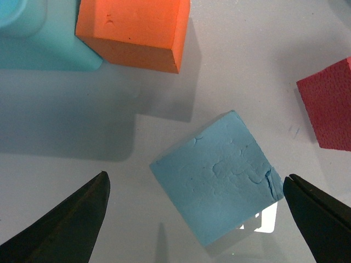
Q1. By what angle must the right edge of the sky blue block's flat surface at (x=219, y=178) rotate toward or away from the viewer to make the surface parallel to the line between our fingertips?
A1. turn it away from the viewer by 5 degrees

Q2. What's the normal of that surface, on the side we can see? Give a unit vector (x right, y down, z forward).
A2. x=-0.07, y=-0.03, z=-1.00

